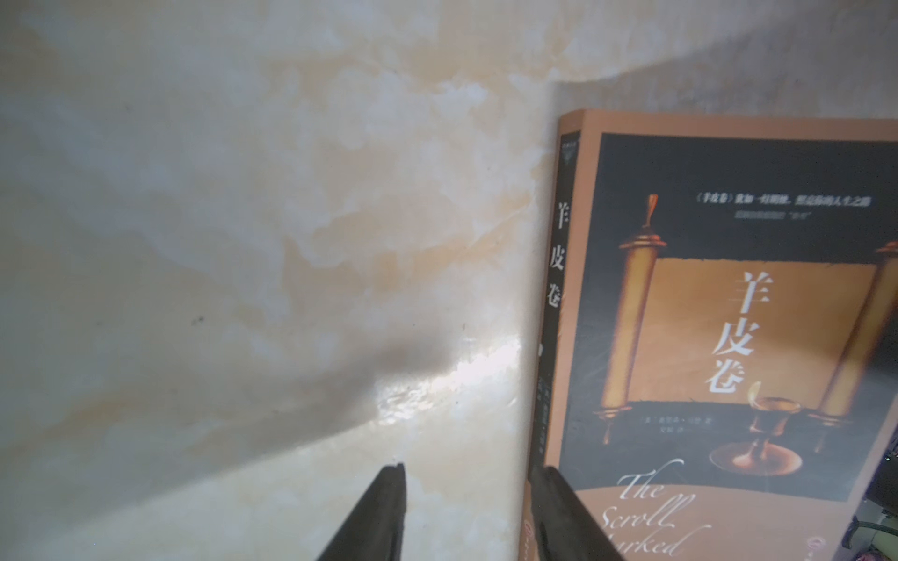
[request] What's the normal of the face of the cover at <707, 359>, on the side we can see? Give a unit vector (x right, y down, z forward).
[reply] [0.03, 0.29, -0.96]
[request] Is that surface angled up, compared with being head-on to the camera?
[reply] No
